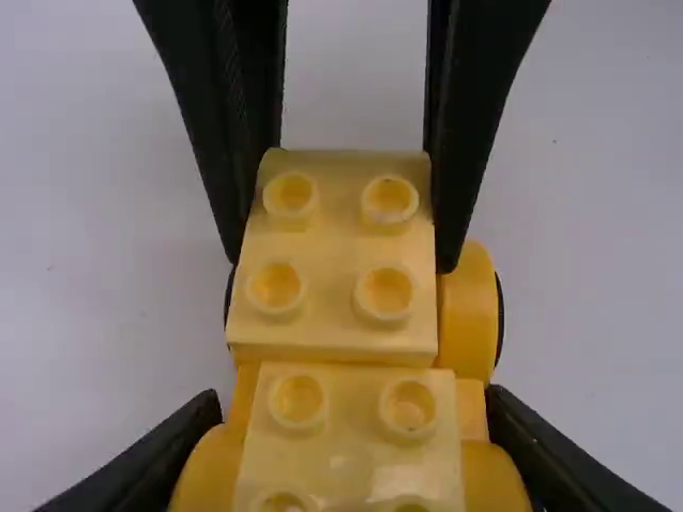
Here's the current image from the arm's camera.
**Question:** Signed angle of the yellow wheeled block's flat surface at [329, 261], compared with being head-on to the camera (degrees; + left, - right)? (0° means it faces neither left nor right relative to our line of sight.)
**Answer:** 5

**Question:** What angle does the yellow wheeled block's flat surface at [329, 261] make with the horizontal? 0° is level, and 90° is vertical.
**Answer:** 16 degrees.

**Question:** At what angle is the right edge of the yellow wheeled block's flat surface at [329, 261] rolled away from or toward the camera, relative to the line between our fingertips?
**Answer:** 2 degrees toward the camera.

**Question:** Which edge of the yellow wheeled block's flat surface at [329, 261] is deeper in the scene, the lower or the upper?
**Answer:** The upper edge.

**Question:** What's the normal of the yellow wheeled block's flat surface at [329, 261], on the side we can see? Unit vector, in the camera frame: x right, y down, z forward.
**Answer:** [-0.06, -0.34, -0.94]

